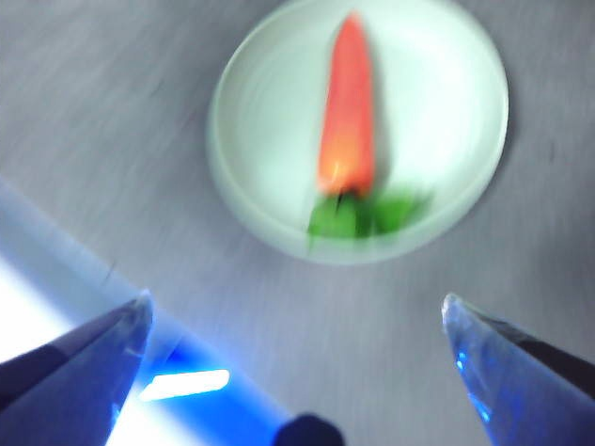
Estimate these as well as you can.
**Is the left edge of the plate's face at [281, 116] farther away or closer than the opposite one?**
farther away

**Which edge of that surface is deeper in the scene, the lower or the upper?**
upper

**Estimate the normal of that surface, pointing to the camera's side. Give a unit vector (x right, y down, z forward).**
x=-0.23, y=-0.20, z=-0.95

